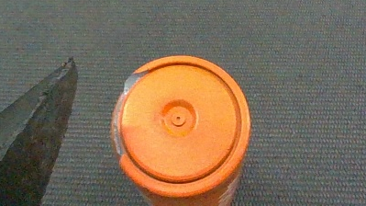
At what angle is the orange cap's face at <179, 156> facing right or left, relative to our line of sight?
1° left
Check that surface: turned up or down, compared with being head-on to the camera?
up
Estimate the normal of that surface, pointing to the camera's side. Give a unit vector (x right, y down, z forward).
[-0.01, -0.39, -0.92]
